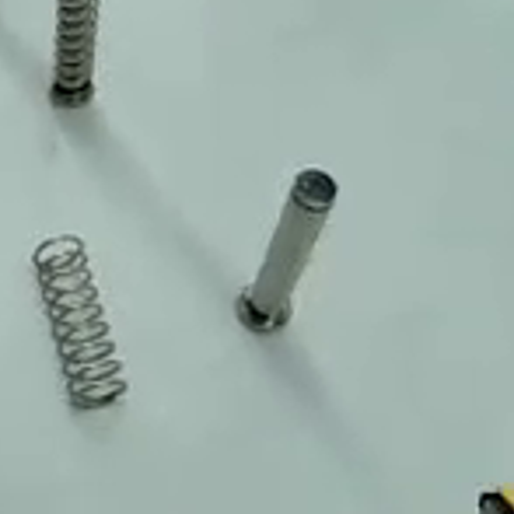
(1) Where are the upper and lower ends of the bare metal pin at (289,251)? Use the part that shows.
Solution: (322,172) and (254,329)
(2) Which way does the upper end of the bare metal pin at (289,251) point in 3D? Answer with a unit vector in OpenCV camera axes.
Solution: (0.22, -0.59, -0.78)
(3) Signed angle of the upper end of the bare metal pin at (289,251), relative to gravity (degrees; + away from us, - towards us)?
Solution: 0
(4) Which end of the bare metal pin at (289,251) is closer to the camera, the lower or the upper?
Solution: The upper end
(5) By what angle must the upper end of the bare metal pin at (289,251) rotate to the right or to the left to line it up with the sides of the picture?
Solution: Turn it to the left by 23 degrees
